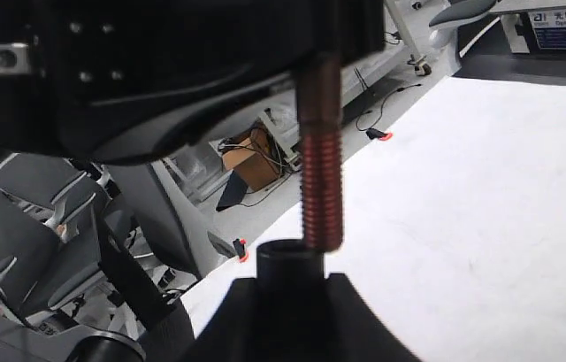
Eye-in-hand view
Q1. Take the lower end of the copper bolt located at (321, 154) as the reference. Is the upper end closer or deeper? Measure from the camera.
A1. Closer

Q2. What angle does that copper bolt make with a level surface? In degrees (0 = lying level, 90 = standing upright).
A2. 57 degrees

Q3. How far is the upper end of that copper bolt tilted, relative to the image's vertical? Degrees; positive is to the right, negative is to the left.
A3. -1

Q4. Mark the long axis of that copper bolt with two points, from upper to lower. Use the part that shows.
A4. (319, 55) and (322, 251)

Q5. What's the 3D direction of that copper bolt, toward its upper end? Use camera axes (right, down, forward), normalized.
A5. [-0.04, -0.95, -0.32]

